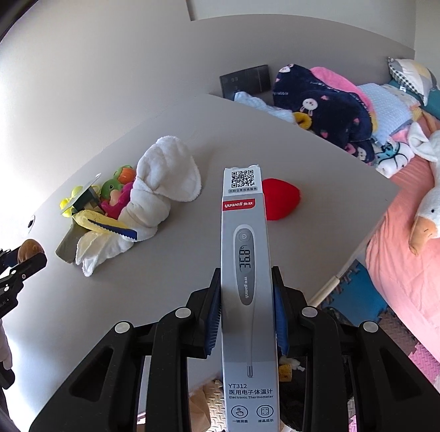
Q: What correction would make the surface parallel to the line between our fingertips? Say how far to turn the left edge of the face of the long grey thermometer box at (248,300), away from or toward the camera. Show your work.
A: Normal (right, down, forward): (-0.20, -0.52, -0.83)
Line between the fingertips: (0.99, 0.00, -0.13)
Result: Turn it 5° toward the camera
